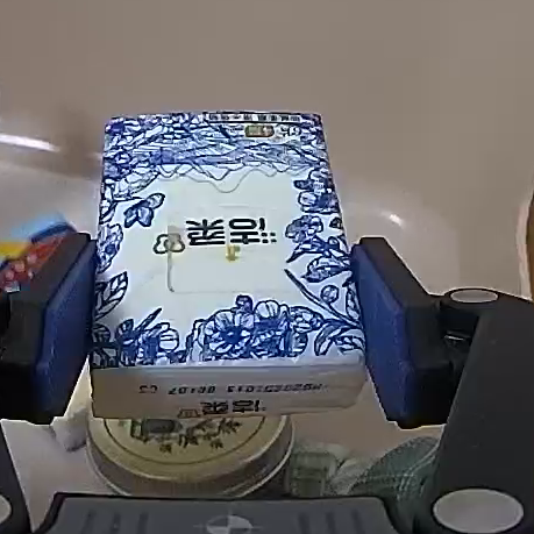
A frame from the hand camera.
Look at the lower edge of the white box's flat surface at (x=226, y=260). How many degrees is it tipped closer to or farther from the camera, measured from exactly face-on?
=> 35 degrees closer.
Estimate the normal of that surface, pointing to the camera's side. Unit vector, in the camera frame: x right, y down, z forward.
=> (0.01, -0.57, -0.82)
